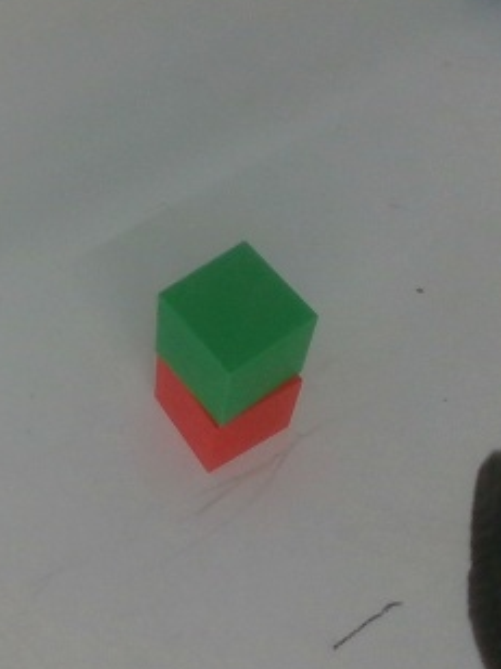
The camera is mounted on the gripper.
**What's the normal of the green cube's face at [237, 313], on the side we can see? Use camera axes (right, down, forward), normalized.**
[0.12, -0.38, -0.92]

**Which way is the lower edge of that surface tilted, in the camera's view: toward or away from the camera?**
toward the camera

